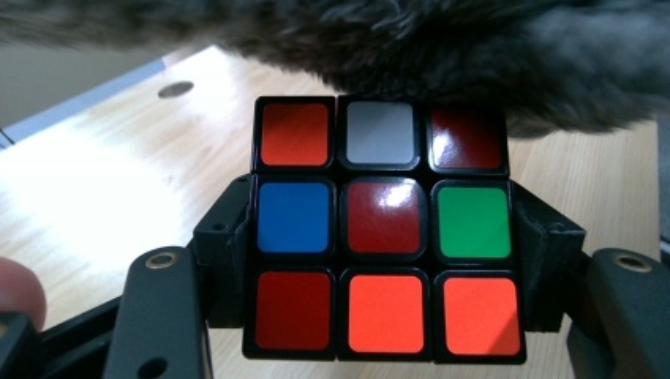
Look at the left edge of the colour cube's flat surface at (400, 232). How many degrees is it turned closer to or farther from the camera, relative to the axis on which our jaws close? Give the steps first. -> Normal (right, down, forward): [-0.06, -0.26, -0.96]
Line between the fingertips: [1.00, 0.00, 0.00]
Result: 3 degrees farther
